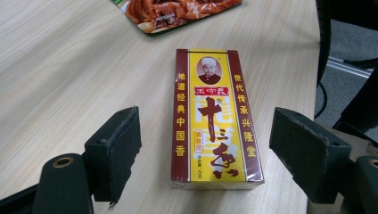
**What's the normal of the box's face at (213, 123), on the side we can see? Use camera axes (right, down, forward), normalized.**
x=0.04, y=-0.54, z=-0.84

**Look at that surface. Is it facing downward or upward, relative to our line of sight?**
Up.

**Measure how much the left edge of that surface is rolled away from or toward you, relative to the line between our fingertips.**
2 degrees toward.

